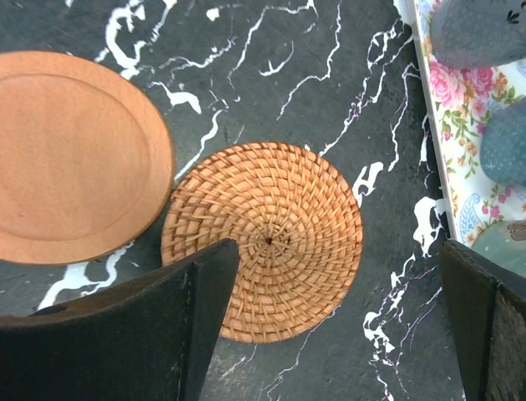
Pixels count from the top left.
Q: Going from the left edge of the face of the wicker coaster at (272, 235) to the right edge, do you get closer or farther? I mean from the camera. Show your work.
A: Normal (right, down, forward): x=0.21, y=-0.01, z=-0.98
Result: Farther
